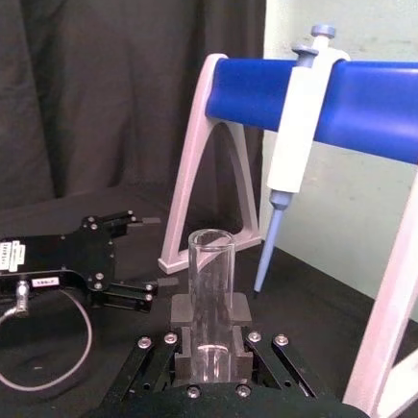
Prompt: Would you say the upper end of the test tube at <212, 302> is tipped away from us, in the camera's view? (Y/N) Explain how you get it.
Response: Ends: upper <212, 229>; lower <211, 383>
Axis, lower to upper (right, down, forward): (0.00, -0.97, -0.25)
Result: N

